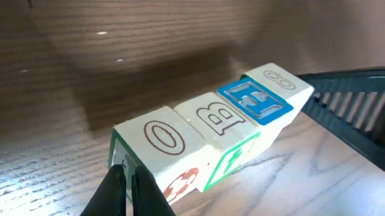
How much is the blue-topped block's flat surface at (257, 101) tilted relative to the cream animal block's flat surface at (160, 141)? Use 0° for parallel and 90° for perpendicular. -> 2°.
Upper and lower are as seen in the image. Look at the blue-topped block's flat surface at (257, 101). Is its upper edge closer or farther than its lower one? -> Farther.
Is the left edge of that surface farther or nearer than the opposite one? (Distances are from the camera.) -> Nearer.
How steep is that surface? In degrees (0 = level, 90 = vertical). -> 53°.
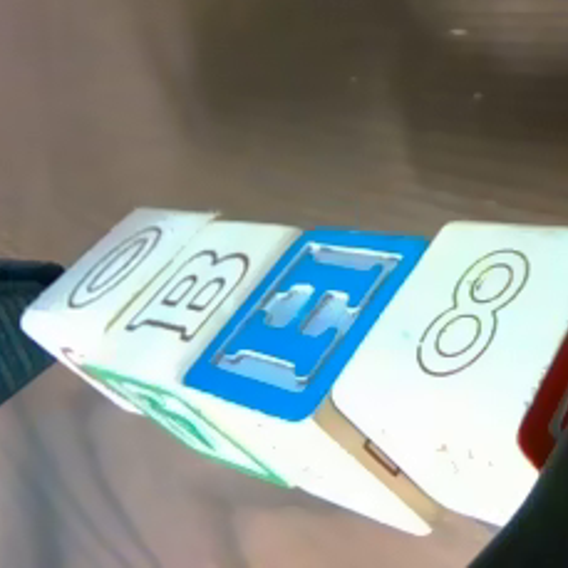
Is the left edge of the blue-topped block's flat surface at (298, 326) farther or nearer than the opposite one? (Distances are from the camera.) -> Farther.
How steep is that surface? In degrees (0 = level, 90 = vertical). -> 45°.
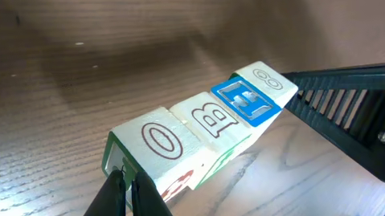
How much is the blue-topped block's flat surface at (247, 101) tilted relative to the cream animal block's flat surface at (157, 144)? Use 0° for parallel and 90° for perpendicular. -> 3°.
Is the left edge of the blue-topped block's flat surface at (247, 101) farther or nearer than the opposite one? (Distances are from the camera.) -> Nearer.
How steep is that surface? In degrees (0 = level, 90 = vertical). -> 45°.
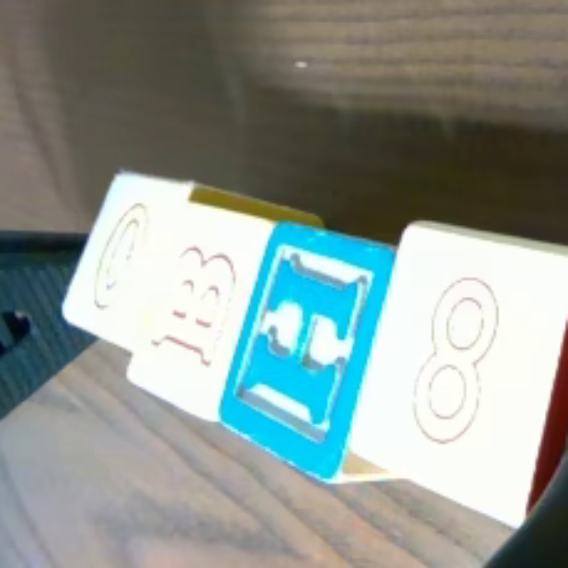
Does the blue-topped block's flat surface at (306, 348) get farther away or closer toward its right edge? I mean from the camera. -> Closer.
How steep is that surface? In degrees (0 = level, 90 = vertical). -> 21°.
